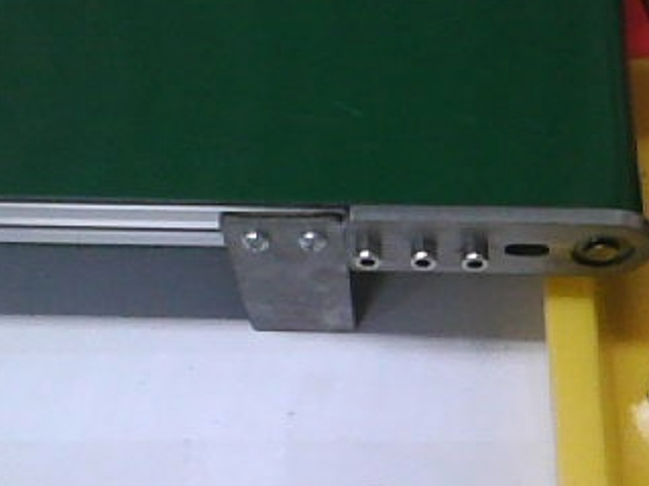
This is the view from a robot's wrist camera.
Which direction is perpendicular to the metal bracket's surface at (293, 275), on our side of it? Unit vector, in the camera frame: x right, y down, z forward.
x=-0.06, y=0.87, z=-0.50
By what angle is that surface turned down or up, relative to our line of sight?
62 degrees down
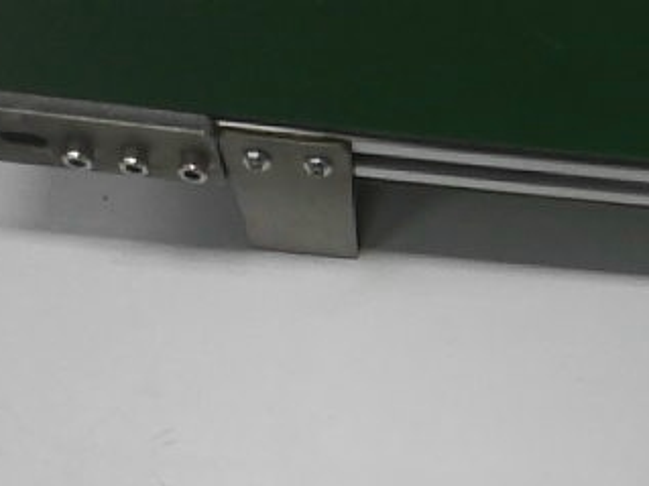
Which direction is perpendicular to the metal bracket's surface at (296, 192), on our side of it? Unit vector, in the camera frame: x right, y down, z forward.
x=-0.10, y=0.90, z=-0.41
